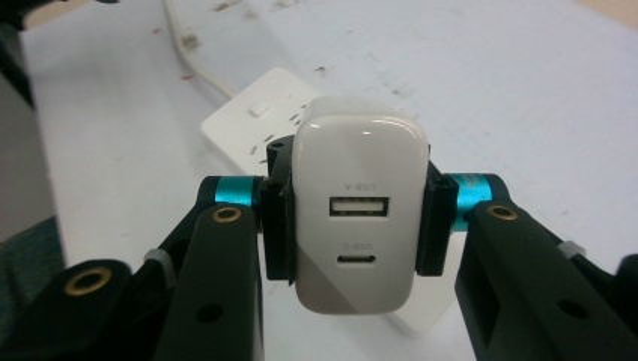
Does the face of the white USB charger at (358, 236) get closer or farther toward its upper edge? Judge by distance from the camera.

closer

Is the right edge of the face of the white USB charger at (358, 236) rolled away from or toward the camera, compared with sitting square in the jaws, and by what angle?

1° toward the camera

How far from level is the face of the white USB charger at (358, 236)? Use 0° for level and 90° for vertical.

46°

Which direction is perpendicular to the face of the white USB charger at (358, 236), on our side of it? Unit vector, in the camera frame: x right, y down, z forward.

[-0.02, 0.28, -0.96]

